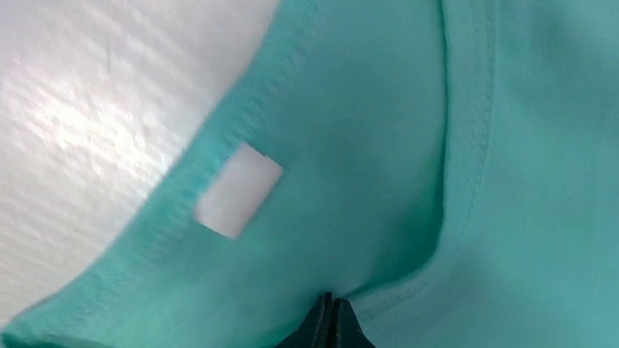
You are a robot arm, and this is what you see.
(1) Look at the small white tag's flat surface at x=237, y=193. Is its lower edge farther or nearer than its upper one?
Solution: farther
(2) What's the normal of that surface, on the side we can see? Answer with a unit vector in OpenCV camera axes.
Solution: (0.07, 0.27, -0.96)
